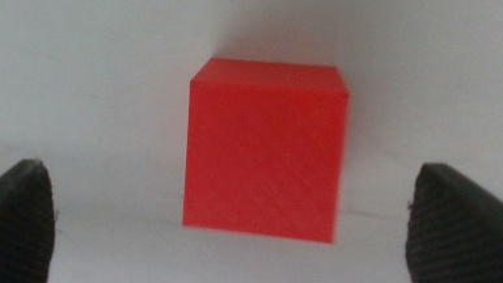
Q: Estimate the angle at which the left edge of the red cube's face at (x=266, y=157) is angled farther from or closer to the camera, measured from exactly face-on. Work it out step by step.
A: Normal (right, down, forward): (-0.06, 0.30, -0.95)
Result: 2 degrees farther from the camera.
